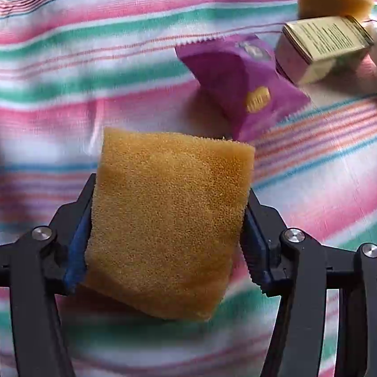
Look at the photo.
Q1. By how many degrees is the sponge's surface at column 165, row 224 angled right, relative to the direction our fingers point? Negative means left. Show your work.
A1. Normal (right, down, forward): (0.07, -0.14, -0.99)
Fingers: (-0.08, -0.53, 0.85)
Result: -2

